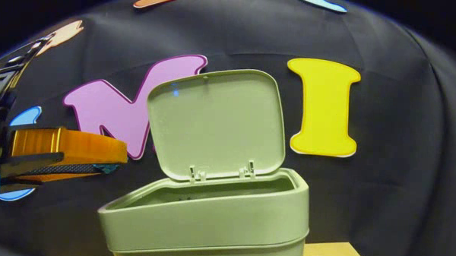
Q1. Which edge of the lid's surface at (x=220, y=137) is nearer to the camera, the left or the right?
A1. right

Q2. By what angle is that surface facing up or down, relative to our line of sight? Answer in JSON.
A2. {"direction": "up", "degrees": 1}

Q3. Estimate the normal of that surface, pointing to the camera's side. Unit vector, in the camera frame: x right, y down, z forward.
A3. x=-0.11, y=-0.07, z=-0.99

